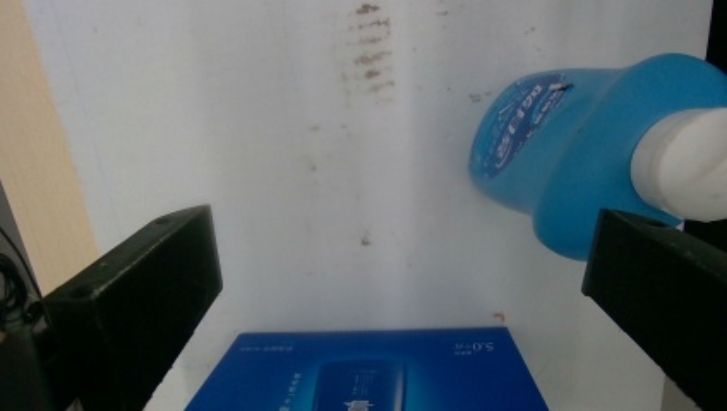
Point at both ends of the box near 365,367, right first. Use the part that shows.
538,364 and 193,368

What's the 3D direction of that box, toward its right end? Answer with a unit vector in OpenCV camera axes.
x=0.99, y=-0.05, z=-0.10

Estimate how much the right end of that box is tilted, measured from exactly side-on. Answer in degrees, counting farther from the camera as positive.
-7

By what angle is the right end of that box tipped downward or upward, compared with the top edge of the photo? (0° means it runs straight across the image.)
up by 1°

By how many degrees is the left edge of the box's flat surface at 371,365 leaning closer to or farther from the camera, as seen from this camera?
farther by 6°

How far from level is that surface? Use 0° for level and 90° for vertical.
90°

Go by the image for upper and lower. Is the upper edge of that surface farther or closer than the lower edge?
farther

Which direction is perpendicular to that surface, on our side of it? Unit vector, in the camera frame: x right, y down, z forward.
x=-0.08, y=-0.97, z=-0.24

